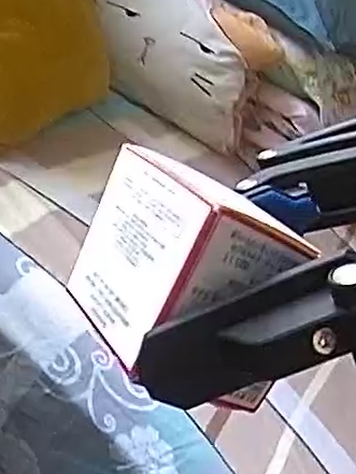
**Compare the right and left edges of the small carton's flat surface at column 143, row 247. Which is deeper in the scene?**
The left edge.

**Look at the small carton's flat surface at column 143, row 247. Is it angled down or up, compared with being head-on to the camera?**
Up.

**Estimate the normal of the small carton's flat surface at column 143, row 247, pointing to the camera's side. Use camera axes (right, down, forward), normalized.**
(-0.77, -0.27, -0.58)

